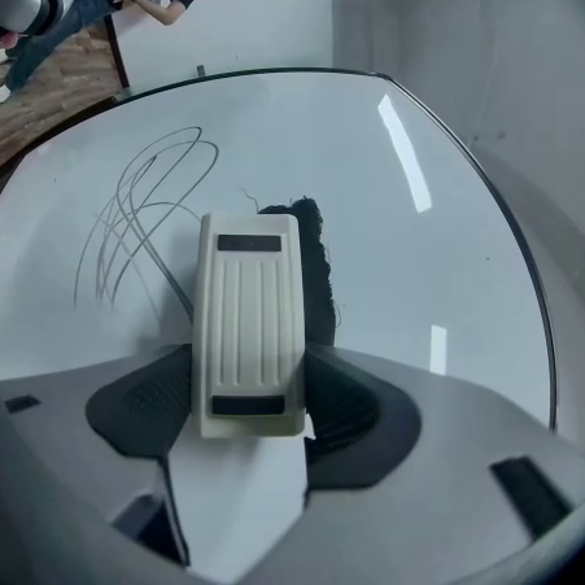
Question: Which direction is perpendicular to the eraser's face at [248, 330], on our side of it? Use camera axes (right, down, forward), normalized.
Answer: x=0.26, y=-0.10, z=-0.96

